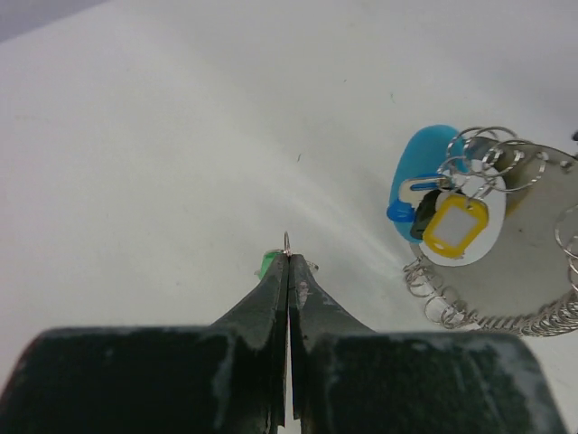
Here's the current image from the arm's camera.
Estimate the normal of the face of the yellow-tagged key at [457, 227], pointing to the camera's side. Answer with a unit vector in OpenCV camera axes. [-0.61, 0.55, -0.57]
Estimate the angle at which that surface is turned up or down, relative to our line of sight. 37 deg down
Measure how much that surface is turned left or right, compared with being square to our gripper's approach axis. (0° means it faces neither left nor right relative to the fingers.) 38 deg left
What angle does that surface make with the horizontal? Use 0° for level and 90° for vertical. 76 deg
